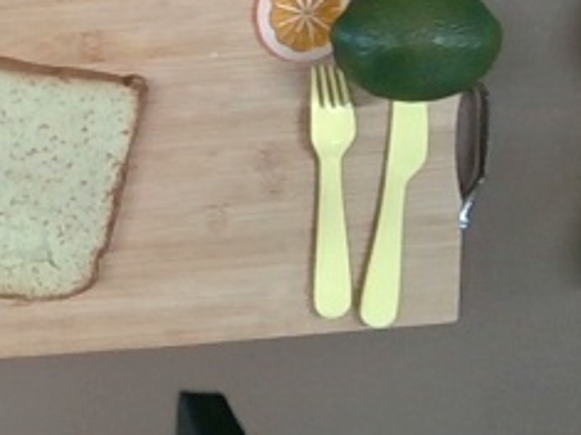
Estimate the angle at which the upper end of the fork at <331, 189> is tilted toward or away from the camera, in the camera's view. 22 deg toward
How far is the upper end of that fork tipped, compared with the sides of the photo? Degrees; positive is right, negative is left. 0
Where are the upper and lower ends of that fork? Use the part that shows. <330, 65> and <332, 318>
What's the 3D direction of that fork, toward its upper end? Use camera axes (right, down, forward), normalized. [0.00, -0.92, -0.40]
